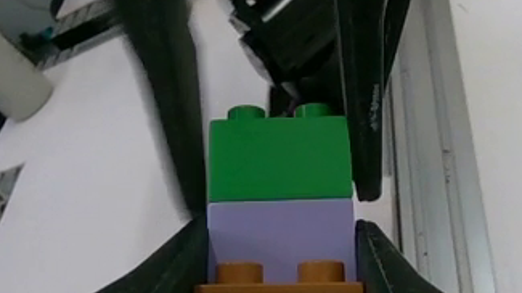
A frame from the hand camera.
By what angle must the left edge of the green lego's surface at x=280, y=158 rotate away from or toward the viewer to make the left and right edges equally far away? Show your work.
Normal (right, down, forward): (-0.10, -0.37, -0.92)
Result: Turn it toward the viewer by 4°.
